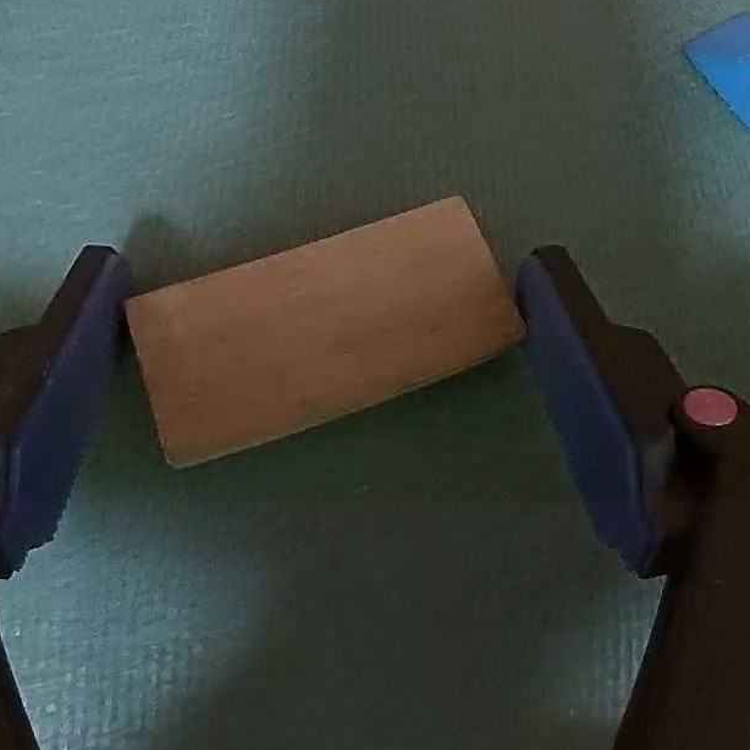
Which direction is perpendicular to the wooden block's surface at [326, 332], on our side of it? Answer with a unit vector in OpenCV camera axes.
(0.12, -0.22, -0.97)
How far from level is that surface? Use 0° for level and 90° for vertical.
2°.
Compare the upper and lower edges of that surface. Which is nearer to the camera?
Lower.
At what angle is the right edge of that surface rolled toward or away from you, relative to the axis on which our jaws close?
3° away.
